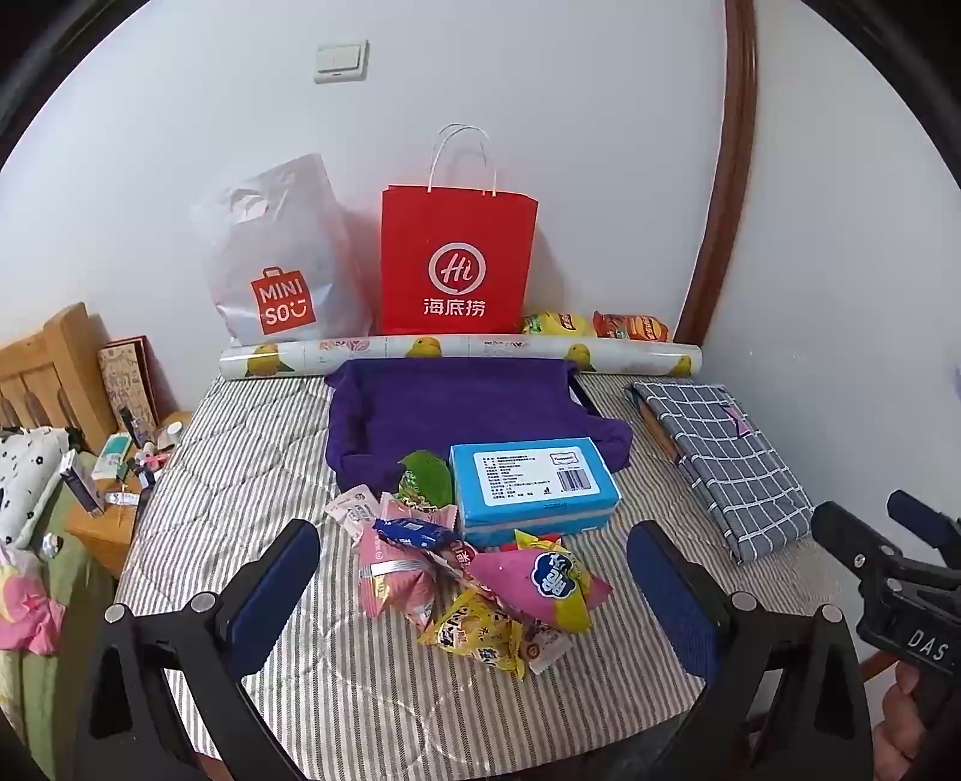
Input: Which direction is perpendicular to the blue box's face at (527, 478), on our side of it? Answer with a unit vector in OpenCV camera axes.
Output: x=0.12, y=-0.79, z=-0.60
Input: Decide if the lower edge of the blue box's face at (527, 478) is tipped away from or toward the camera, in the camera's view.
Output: Toward.
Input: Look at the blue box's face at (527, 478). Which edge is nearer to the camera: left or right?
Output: Left.
